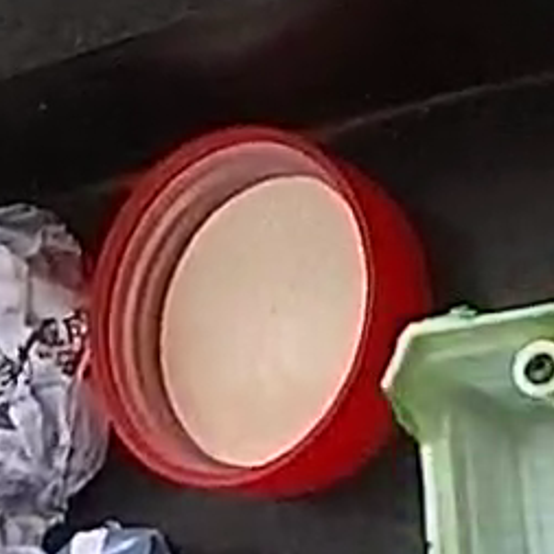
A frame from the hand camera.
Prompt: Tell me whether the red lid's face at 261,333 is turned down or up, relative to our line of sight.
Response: Up.

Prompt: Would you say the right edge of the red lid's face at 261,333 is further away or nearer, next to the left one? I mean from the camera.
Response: Nearer.

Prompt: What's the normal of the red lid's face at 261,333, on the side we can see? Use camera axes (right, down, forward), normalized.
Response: (-0.64, -0.20, -0.75)

